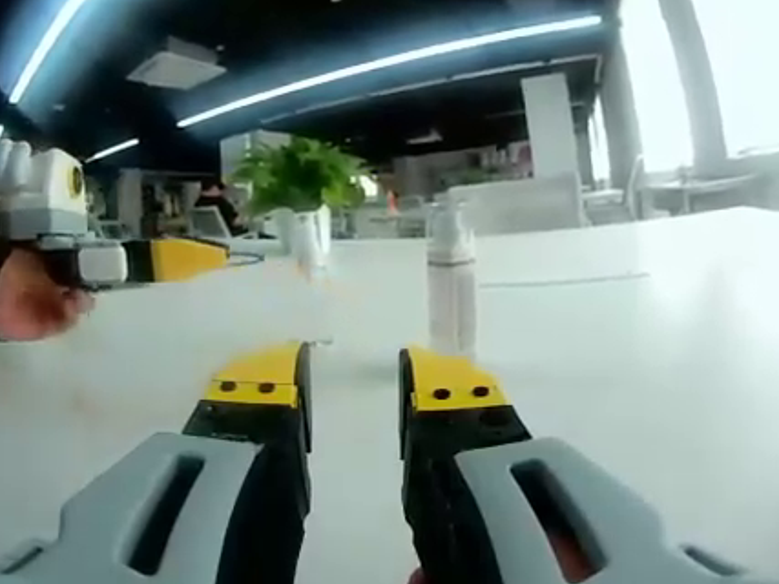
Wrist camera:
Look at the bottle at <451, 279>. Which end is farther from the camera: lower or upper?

the lower end

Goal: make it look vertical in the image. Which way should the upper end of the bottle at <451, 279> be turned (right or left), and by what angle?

turn it 2° right

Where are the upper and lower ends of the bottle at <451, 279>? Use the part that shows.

<447, 200> and <453, 358>

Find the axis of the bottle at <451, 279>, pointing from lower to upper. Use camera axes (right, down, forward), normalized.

[-0.06, -0.97, -0.23]

